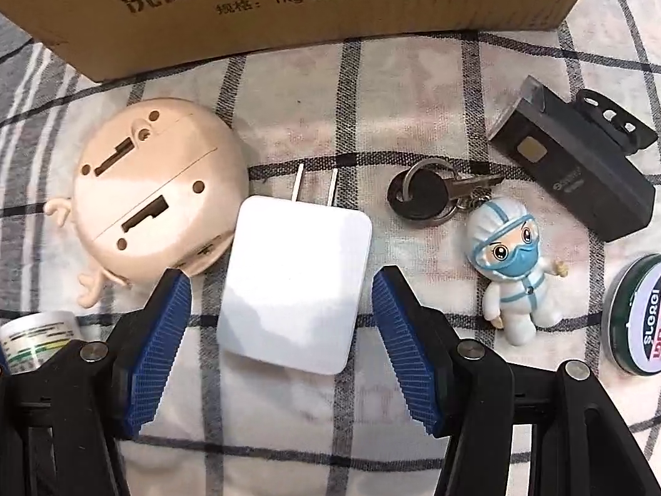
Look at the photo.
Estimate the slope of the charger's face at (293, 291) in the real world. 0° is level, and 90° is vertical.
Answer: 1°
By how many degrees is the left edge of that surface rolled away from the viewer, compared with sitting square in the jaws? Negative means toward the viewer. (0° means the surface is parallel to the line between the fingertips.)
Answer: 13
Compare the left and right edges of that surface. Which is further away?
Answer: The left edge
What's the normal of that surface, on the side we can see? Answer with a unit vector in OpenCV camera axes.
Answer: (-0.09, -0.03, -1.00)
